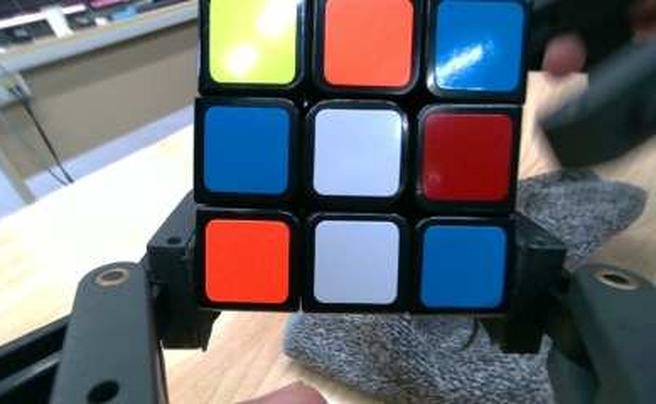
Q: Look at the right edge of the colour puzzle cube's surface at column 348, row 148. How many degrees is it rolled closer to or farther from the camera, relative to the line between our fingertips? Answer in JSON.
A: {"direction": "closer", "degrees": 3}
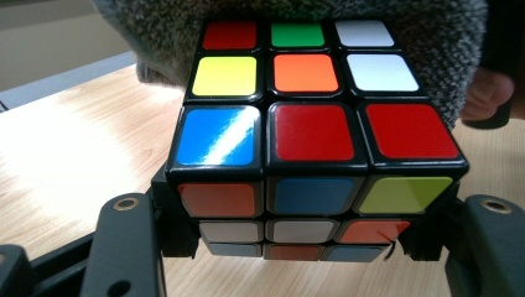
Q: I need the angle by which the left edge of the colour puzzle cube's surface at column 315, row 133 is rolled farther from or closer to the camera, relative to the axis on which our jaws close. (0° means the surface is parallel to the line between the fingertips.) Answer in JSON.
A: {"direction": "farther", "degrees": 2}
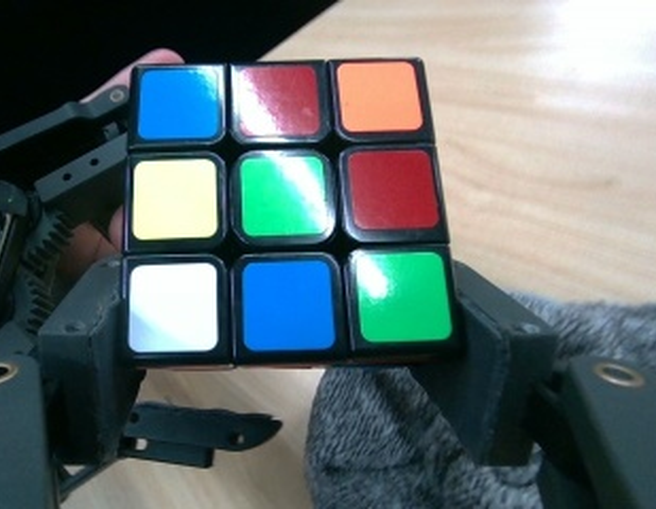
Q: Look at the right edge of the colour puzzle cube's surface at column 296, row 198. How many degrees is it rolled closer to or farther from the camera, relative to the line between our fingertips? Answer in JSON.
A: {"direction": "closer", "degrees": 2}
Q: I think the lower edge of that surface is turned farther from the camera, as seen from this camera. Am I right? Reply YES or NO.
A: NO
